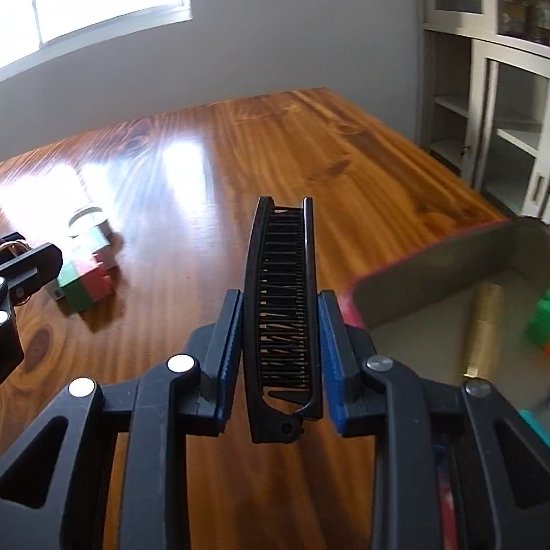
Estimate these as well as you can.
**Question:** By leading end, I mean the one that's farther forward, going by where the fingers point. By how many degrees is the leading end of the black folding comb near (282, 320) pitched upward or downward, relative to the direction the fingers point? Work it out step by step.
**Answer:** Ends: upper (278, 196); lower (285, 442)
Axis, lower to upper (right, down, forward): x=-0.02, y=-0.86, z=0.51
Fingers: x=0.01, y=-0.42, z=0.91
Result: Up by 35°.

